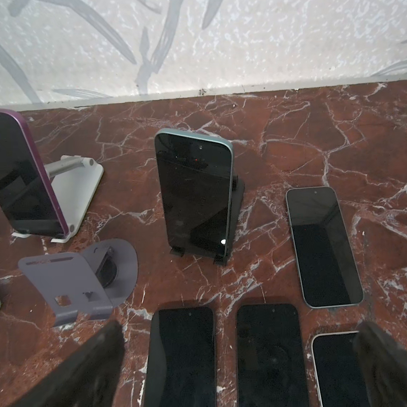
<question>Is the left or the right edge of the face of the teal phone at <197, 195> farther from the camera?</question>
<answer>The left edge</answer>
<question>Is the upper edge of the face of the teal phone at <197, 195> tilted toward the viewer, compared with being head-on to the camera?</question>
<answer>Yep</answer>
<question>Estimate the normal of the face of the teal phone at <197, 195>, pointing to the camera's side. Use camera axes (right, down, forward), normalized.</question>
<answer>(-0.29, 0.64, -0.71)</answer>
